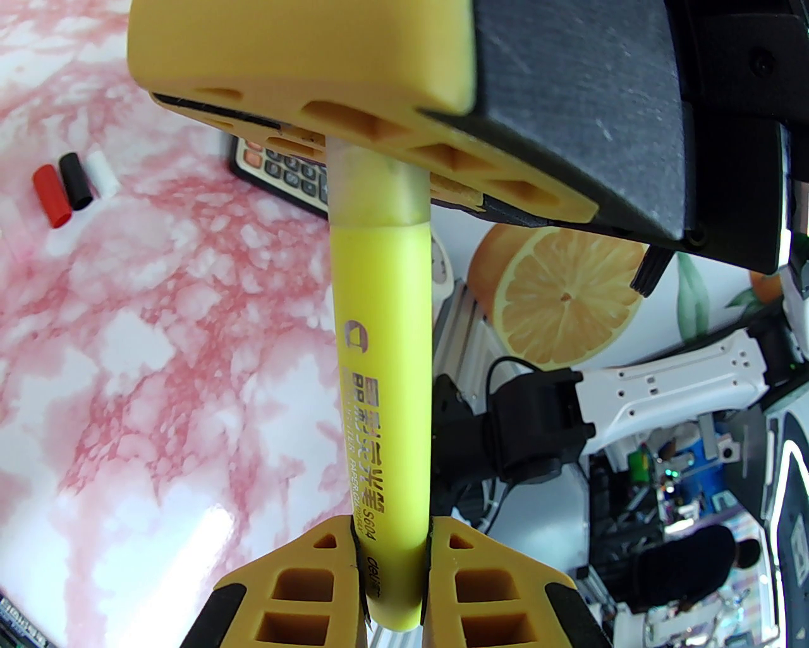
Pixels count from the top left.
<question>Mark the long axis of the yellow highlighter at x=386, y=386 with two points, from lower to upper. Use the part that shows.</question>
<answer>x=396, y=630 and x=378, y=136</answer>
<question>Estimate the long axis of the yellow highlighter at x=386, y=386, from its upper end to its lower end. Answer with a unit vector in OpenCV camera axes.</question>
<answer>x=0.02, y=0.95, z=0.30</answer>
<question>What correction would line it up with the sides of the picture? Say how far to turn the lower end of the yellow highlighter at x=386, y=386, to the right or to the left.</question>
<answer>Turn it 2 deg left.</answer>
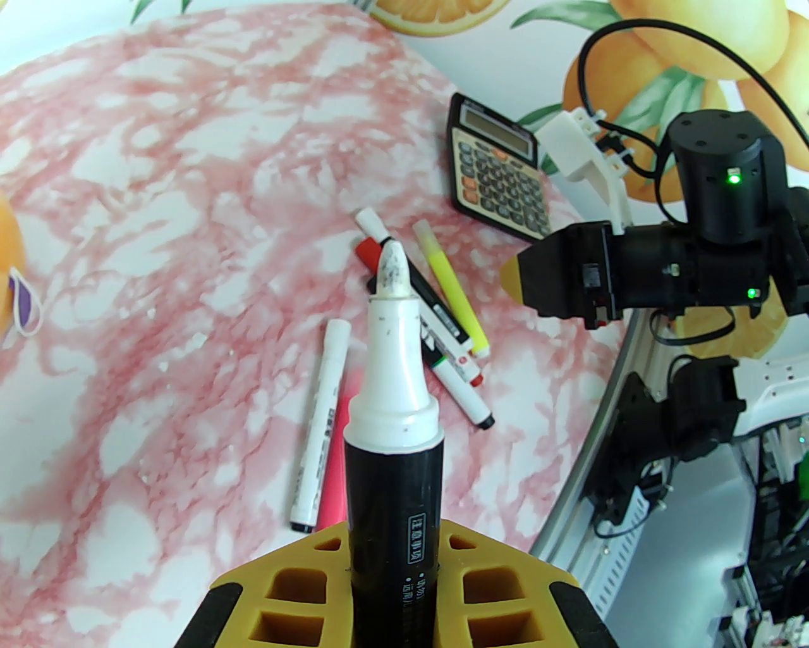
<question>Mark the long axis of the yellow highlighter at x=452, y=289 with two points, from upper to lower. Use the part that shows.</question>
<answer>x=416, y=222 and x=486, y=357</answer>
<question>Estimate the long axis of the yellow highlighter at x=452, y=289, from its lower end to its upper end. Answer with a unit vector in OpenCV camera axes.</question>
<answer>x=-0.41, y=-0.87, z=0.27</answer>
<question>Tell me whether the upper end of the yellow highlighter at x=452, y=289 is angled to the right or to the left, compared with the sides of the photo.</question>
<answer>Left.</answer>
